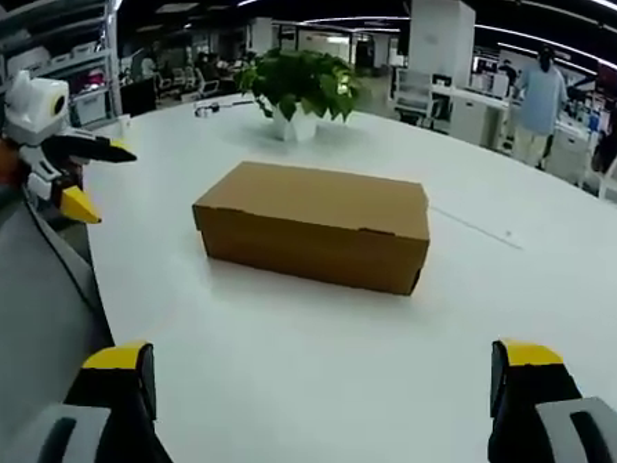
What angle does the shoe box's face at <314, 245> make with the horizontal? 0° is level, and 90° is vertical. 88°.
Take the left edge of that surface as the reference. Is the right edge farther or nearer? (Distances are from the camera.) Nearer.
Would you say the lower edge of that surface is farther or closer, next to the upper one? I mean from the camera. Farther.
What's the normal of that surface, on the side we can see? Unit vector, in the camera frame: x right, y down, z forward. [-0.27, 0.58, -0.77]
